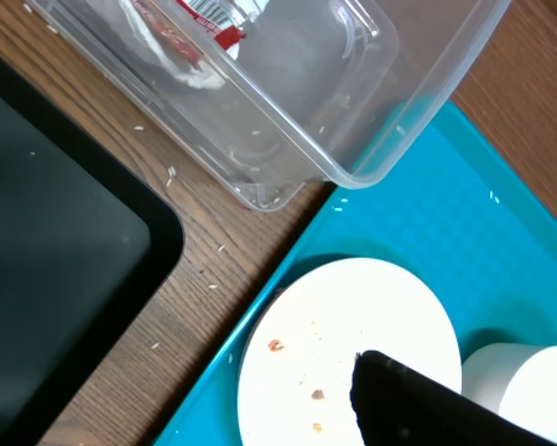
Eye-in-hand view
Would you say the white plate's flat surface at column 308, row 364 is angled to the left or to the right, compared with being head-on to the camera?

right

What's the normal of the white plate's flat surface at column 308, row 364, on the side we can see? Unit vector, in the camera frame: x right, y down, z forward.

(0.51, 0.01, -0.86)

